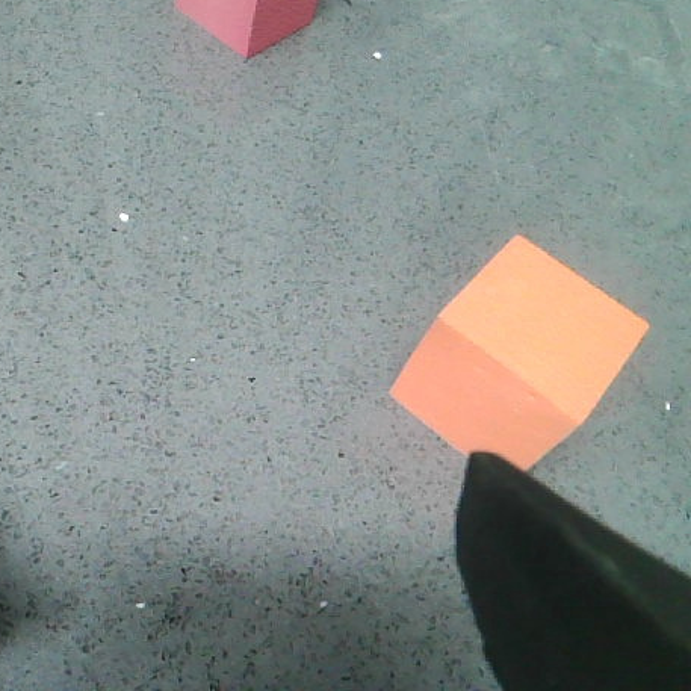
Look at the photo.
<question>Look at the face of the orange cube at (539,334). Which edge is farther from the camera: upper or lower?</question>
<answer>the upper edge</answer>
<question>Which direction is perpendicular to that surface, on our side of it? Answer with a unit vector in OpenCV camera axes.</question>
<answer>[0.27, -0.52, -0.81]</answer>
